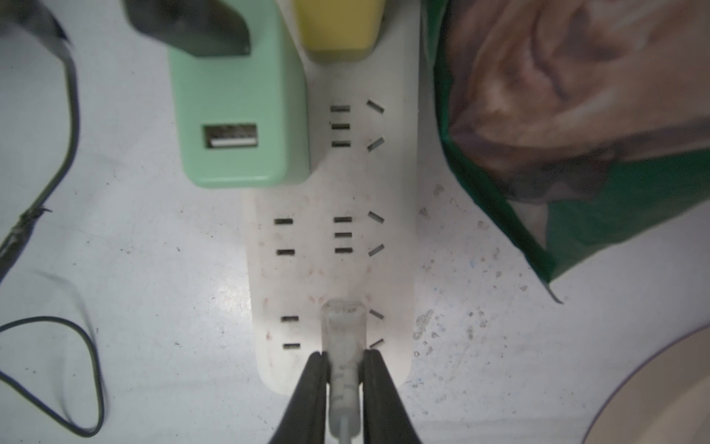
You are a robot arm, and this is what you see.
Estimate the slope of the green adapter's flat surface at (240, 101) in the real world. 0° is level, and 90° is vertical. 4 deg
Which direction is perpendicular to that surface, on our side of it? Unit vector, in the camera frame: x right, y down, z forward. (0.11, 0.16, -0.98)
